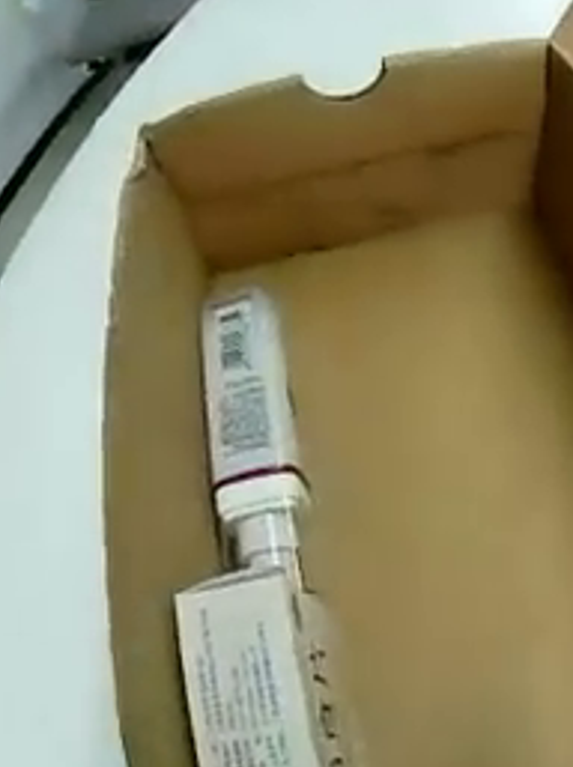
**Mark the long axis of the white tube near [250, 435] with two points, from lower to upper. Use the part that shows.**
[266, 578] and [240, 292]

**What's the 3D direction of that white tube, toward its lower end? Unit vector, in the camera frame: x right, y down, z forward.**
(0.10, 0.83, -0.55)

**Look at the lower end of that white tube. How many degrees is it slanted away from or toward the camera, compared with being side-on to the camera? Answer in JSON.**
{"direction": "toward", "degrees": 30}

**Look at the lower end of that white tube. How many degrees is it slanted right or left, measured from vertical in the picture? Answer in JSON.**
{"direction": "right", "degrees": 5}

